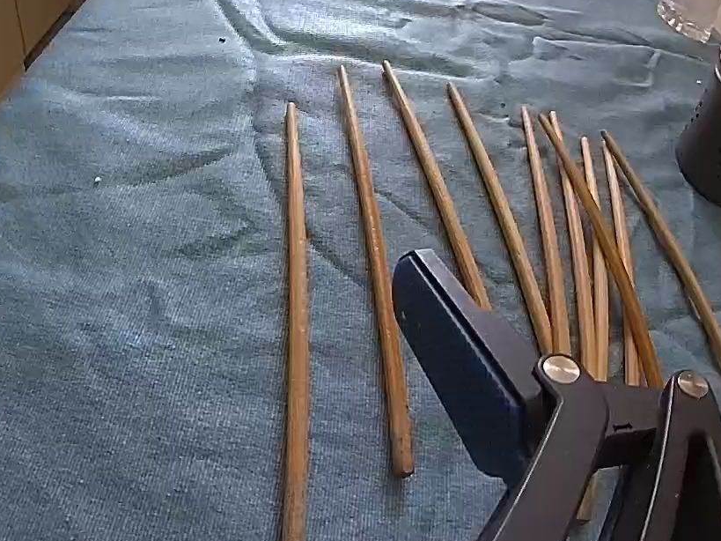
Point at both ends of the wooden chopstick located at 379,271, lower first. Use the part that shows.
401,476 and 338,66
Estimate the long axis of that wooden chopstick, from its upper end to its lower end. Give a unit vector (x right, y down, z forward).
[0.13, 0.83, -0.54]
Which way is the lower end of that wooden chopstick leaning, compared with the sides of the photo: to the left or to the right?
right
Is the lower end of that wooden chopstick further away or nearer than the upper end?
nearer
